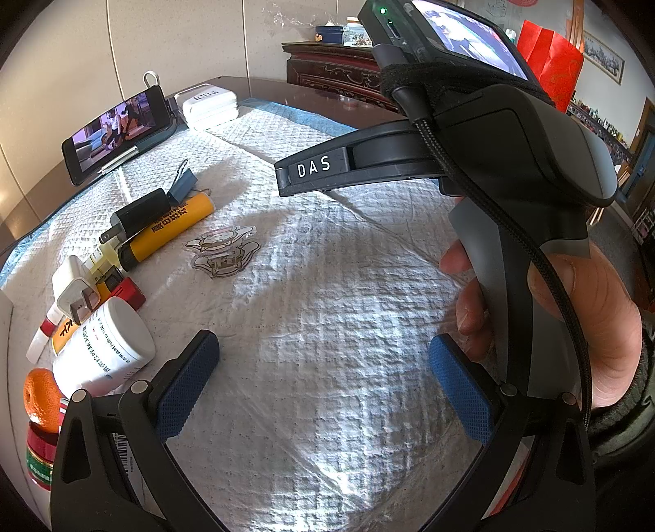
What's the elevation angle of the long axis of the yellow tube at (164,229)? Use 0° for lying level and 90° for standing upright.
1 deg
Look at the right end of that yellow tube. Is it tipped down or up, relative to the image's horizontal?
up
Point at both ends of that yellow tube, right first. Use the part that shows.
(211,198) and (120,263)
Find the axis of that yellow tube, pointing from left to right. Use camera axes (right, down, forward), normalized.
x=0.66, y=-0.58, z=0.47
